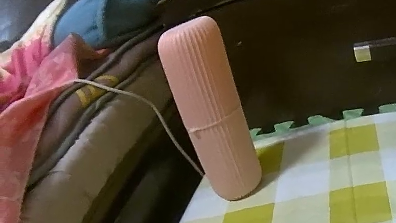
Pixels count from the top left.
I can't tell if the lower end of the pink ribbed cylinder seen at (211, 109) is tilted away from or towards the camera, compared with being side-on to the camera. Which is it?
Away
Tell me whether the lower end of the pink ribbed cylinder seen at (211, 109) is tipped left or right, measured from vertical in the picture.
Right
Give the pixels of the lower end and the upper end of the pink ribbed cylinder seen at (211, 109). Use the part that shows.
(243, 197) and (186, 21)
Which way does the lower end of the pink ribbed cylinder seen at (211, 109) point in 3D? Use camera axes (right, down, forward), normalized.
[0.35, 0.88, 0.31]
